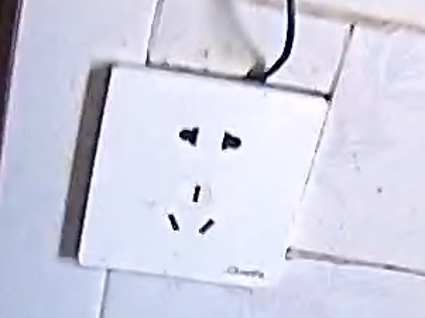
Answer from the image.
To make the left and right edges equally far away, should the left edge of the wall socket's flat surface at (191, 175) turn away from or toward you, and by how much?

turn it 6° away from me

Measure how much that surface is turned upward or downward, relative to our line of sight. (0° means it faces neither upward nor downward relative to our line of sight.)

21° down

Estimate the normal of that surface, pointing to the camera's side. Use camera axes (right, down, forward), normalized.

[0.11, 0.35, -0.93]

